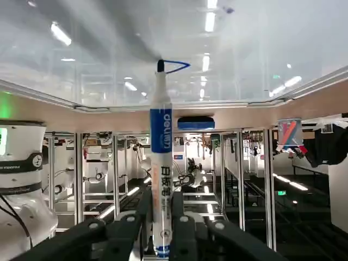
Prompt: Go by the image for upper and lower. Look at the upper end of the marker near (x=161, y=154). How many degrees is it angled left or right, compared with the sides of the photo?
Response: 0 deg

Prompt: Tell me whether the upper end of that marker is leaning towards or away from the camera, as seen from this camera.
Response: towards

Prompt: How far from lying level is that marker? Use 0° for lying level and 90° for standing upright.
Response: 80 deg

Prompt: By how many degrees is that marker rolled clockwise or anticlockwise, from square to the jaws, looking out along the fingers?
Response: 1 deg clockwise

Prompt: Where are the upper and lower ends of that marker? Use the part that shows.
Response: (x=161, y=60) and (x=161, y=257)

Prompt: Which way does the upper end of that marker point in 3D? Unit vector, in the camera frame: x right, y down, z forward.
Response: x=0.01, y=-0.99, z=-0.15

